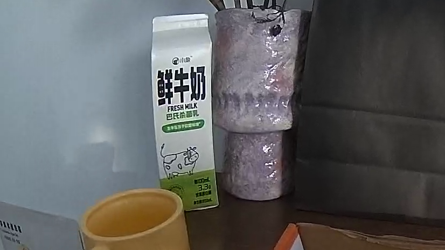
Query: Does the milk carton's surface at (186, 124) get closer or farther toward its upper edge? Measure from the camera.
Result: Closer
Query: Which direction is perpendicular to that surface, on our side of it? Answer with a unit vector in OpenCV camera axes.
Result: x=0.19, y=0.19, z=-0.96
